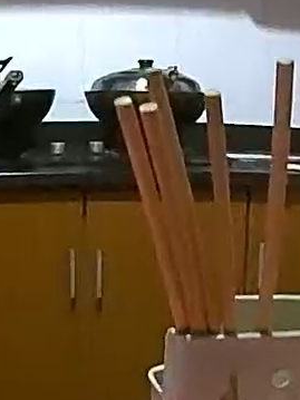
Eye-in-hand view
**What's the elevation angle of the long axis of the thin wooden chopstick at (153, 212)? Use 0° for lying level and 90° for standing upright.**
59 degrees

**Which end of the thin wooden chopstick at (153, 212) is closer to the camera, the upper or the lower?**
Upper

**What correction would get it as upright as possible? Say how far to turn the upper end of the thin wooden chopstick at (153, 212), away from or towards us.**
Turn it 28 degrees away from us

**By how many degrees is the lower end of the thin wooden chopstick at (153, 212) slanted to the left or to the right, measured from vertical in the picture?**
14 degrees right

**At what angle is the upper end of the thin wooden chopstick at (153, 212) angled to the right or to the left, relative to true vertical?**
14 degrees left

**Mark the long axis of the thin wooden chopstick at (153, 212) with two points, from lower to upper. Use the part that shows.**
(181, 329) and (122, 95)

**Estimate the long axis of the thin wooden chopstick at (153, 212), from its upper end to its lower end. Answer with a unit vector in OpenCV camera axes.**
[0.20, 0.81, 0.55]

